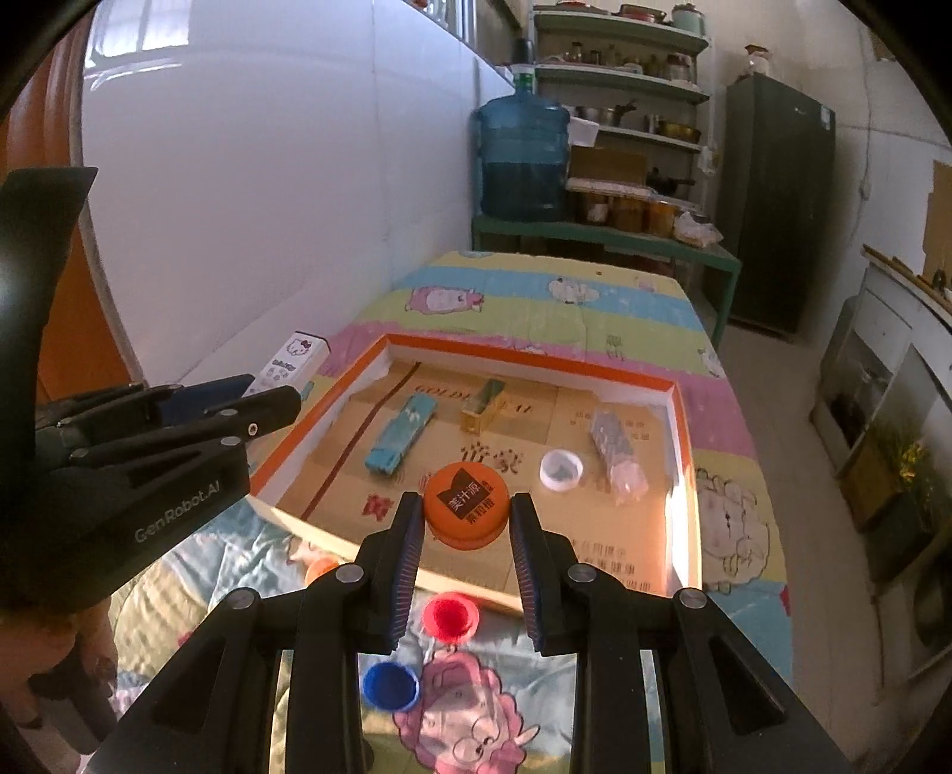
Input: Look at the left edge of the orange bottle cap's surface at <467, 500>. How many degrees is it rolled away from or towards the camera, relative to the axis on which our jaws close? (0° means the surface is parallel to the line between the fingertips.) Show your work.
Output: Normal (right, down, forward): x=0.05, y=-0.62, z=-0.78
Line between the fingertips: x=1.00, y=0.00, z=0.02
Result: Towards the camera by 2°
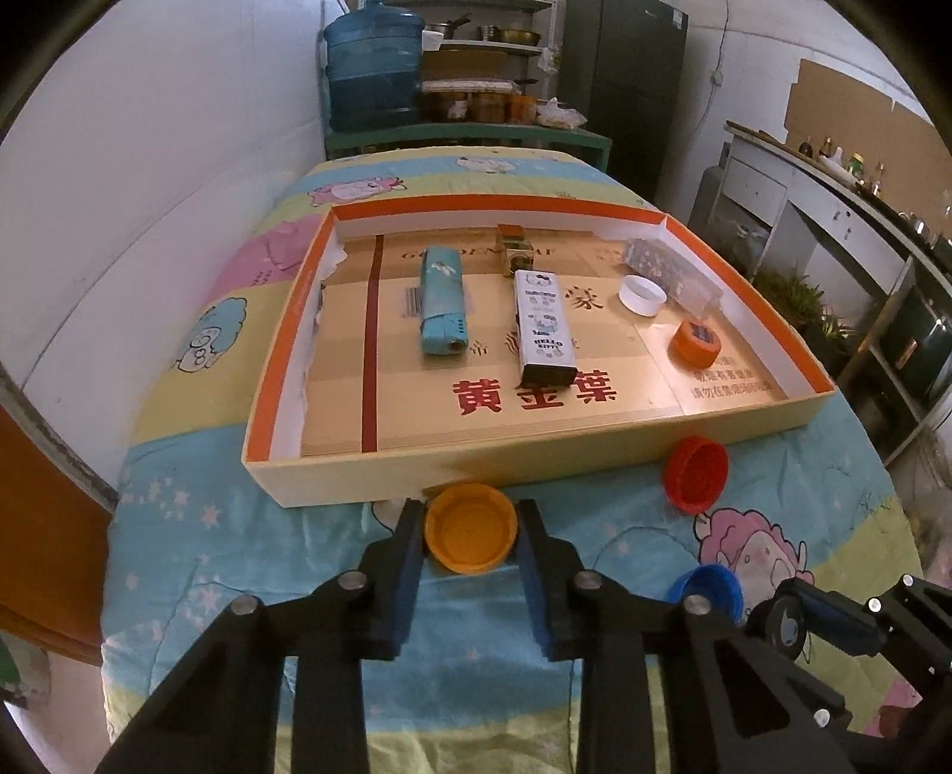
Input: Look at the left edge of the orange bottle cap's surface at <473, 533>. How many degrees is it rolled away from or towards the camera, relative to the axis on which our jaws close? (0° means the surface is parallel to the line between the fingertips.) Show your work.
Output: Normal (right, down, forward): x=-0.05, y=-0.58, z=-0.81
Line between the fingertips: x=1.00, y=0.01, z=0.03
Result: Away from the camera by 4°
